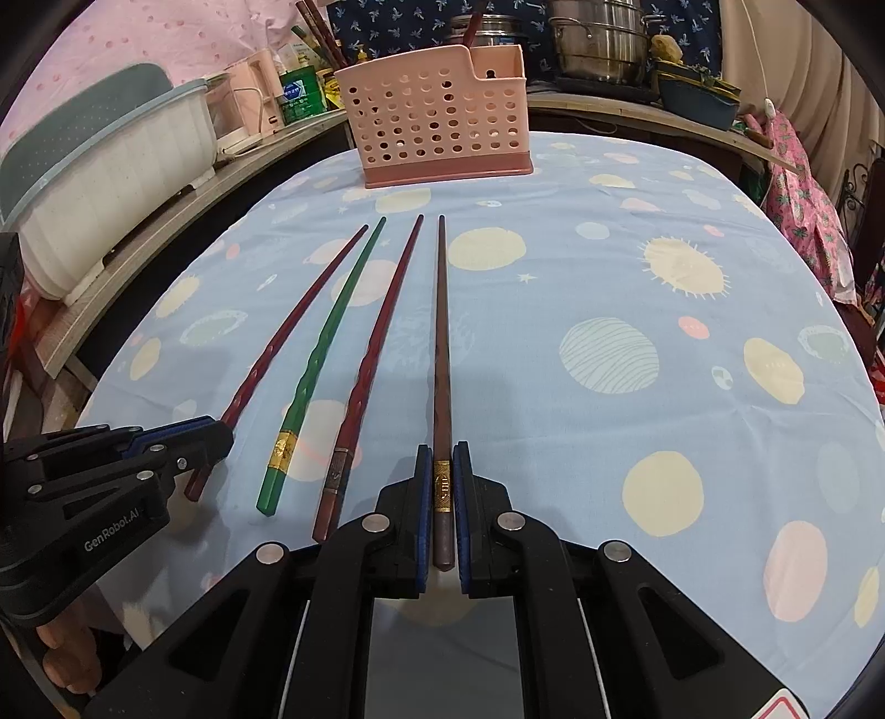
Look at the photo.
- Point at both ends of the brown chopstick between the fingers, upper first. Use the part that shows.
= 441,215 and 443,572
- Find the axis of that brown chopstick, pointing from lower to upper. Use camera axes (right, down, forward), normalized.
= x=0.00, y=-0.73, z=0.68
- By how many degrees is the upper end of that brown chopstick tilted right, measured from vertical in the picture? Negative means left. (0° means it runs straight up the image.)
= 0
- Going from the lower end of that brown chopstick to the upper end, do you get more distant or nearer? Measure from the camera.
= more distant
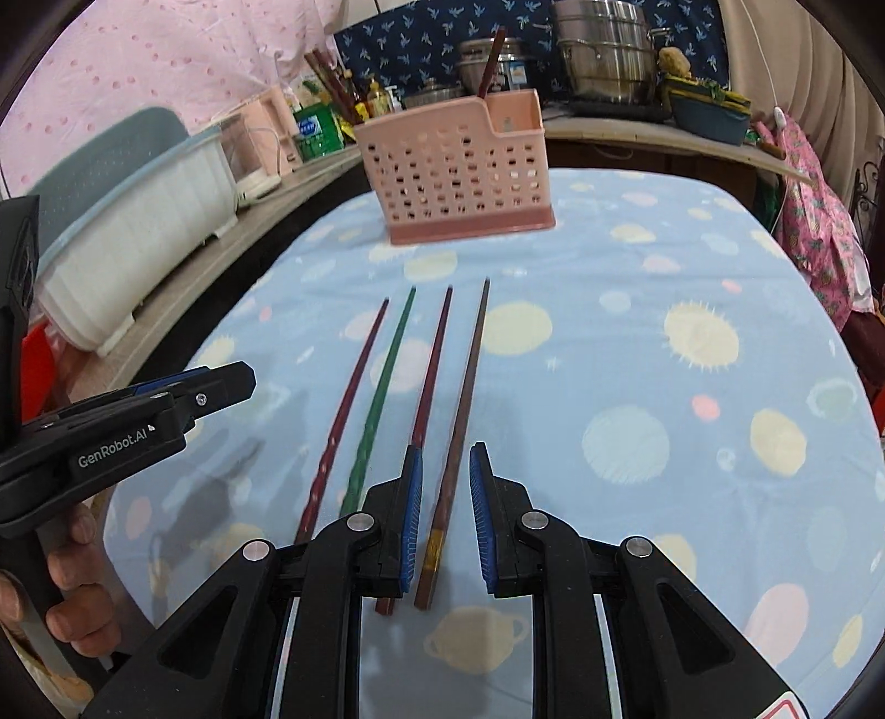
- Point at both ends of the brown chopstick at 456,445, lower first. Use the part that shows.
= 420,610 and 487,278
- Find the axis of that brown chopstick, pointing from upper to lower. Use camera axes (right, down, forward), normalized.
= x=-0.20, y=0.73, z=-0.65
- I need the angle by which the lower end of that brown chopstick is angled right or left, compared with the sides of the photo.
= left by 11°
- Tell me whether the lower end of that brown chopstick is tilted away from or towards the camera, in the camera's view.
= towards the camera
